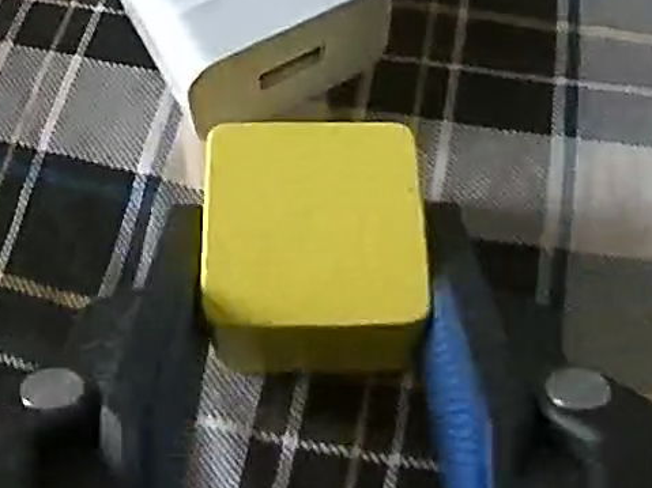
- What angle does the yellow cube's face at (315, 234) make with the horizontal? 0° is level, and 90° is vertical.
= 5 degrees.
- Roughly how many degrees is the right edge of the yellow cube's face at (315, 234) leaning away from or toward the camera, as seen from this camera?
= 1 degree away.
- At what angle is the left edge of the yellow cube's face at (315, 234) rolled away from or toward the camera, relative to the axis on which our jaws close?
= 0 degrees.
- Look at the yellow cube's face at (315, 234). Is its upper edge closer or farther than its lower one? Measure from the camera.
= Farther.
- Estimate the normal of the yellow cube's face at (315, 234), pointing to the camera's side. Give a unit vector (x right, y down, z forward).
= [0.03, -0.31, -0.95]
